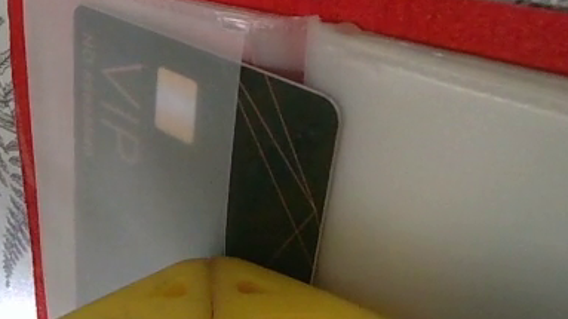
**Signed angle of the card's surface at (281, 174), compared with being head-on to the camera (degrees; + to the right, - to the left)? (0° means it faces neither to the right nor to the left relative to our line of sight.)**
-36

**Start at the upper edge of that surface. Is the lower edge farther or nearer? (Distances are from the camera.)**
farther

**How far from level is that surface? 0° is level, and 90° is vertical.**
2 degrees

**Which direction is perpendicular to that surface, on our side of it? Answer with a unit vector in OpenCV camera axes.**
[-0.54, 0.35, -0.77]

